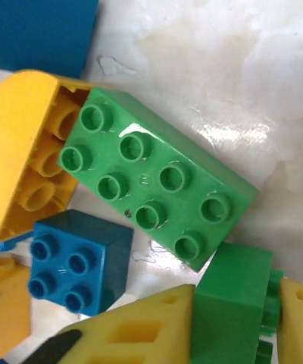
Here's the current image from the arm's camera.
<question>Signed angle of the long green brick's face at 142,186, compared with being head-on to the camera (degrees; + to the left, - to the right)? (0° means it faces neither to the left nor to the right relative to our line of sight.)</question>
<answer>30</answer>
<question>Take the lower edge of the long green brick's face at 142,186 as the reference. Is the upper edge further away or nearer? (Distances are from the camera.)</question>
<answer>Nearer.</answer>
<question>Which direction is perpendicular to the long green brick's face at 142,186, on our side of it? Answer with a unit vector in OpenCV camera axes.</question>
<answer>[-0.47, 0.17, -0.87]</answer>
